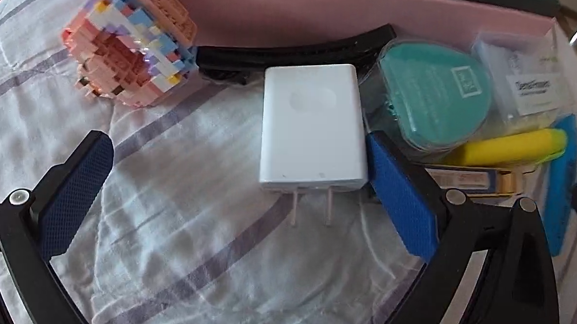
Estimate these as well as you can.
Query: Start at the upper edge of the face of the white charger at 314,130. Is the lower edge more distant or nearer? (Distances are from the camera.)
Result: Nearer.
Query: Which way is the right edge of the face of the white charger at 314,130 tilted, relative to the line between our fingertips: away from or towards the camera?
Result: Towards.
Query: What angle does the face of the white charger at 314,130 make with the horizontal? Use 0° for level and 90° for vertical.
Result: 11 degrees.
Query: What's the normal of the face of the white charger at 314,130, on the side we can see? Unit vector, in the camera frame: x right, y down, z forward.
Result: x=0.02, y=-0.22, z=-0.98
